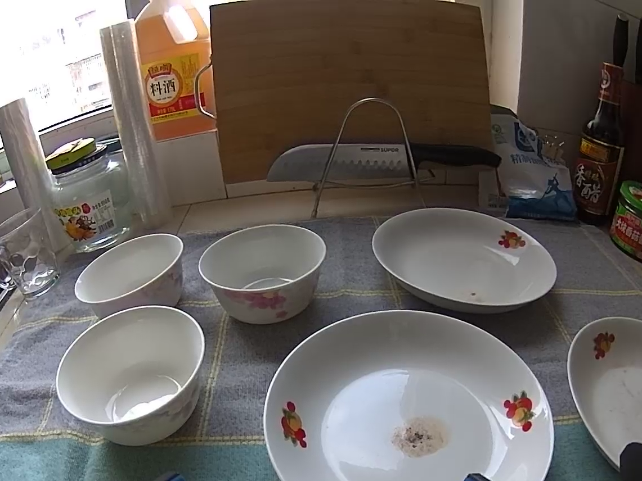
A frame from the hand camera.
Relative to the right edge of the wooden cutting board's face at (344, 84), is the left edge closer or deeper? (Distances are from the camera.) Closer
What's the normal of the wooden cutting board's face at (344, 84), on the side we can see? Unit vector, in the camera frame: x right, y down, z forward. [0.09, 0.17, -0.98]
